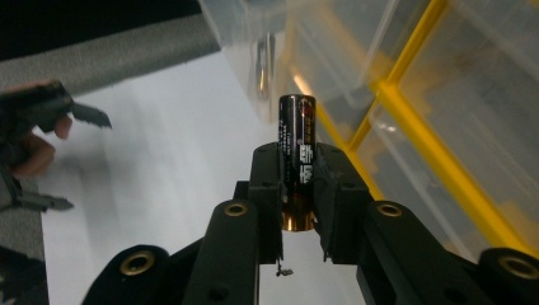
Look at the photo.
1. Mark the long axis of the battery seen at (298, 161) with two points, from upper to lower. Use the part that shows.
(297, 94) and (298, 230)
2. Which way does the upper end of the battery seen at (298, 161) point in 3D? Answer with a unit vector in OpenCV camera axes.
x=-0.01, y=-1.00, z=-0.08
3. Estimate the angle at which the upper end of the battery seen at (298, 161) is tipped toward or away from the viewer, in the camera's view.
7 degrees toward.
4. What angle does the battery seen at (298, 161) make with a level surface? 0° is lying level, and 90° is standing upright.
31 degrees.
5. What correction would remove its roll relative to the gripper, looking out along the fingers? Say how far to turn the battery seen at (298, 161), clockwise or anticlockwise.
Turn it 1 degree clockwise.
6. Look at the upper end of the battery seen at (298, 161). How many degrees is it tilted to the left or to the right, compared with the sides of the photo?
0 degrees.
